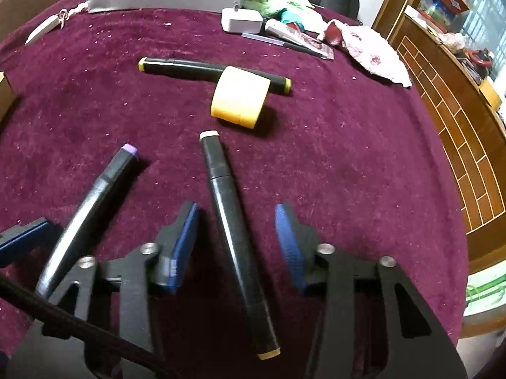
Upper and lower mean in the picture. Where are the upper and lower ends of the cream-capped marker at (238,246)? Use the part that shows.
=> (210,130) and (270,357)
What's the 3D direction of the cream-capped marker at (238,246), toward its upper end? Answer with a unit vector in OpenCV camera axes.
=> [-0.28, -0.90, 0.34]
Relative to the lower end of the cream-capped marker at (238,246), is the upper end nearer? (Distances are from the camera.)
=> No
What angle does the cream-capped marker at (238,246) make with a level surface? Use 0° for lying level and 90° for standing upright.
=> 1 degree
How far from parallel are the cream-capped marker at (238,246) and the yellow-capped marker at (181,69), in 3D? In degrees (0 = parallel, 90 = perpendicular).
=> 69 degrees
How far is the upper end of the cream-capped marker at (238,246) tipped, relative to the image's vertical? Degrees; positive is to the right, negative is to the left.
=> -15
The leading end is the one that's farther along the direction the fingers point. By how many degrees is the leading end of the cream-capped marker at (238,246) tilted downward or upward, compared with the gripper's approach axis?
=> 44 degrees up
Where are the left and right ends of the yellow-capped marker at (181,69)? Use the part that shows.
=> (137,65) and (225,76)
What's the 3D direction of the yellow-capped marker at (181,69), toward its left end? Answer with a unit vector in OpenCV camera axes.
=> [-0.97, -0.16, -0.17]
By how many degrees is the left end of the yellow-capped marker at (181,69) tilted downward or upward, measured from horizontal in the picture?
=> 7 degrees up
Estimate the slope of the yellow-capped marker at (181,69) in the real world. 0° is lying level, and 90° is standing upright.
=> 1 degree
